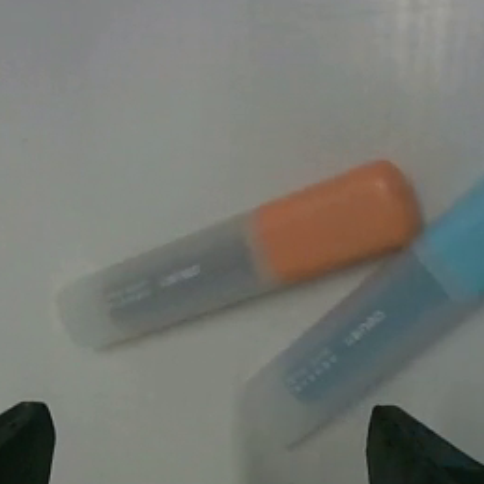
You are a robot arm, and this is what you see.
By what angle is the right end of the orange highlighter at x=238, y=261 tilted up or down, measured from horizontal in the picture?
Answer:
21° up
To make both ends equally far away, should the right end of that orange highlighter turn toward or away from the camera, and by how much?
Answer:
Turn it 33° away from the camera
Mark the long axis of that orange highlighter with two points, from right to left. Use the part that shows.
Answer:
x=415, y=193 and x=65, y=327
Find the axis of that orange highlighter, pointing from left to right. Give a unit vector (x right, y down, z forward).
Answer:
x=0.81, y=-0.32, z=-0.50
